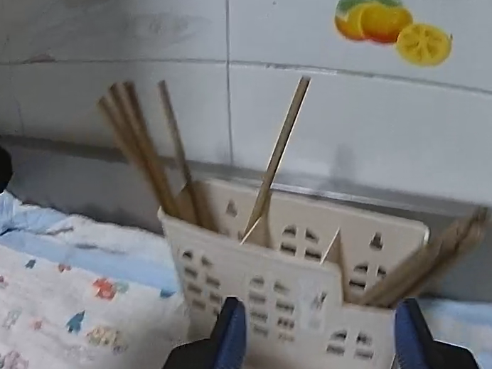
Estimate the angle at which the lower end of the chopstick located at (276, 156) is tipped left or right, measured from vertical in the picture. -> 20 degrees left
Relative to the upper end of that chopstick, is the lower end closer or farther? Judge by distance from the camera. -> Farther
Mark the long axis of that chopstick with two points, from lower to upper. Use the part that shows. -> (248, 237) and (306, 76)
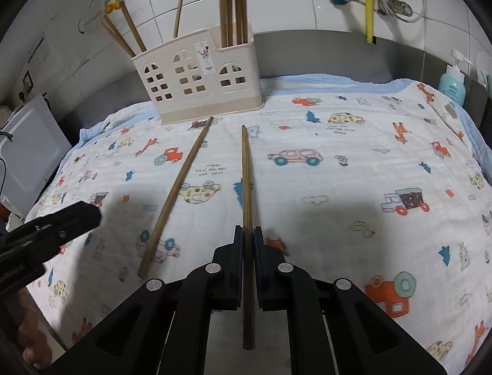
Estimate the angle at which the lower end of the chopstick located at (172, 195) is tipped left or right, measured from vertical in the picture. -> 24 degrees left
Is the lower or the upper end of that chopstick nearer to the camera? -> The lower end
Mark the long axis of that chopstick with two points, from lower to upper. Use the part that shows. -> (141, 277) and (212, 116)
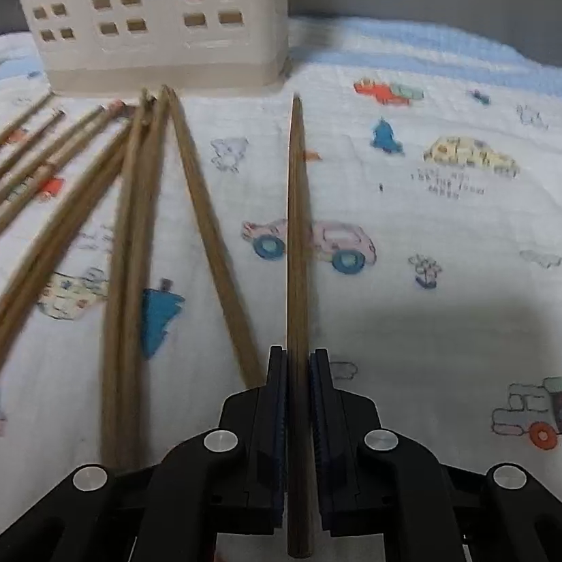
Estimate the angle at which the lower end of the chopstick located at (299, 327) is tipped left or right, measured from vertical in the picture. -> 1 degree right
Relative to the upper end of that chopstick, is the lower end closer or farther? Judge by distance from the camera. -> Closer
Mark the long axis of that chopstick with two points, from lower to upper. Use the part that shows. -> (300, 557) and (295, 94)
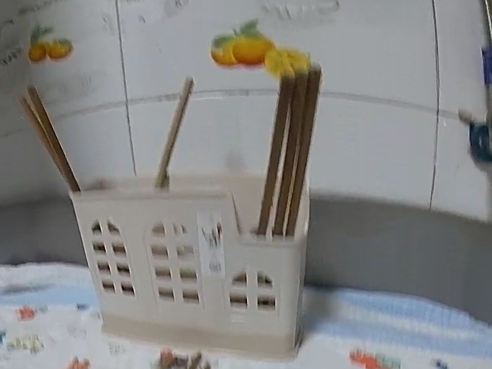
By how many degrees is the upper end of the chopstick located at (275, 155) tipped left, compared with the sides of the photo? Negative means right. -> -10
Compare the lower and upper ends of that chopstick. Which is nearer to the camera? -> The upper end
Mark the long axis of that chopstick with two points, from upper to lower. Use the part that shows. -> (287, 76) and (261, 235)
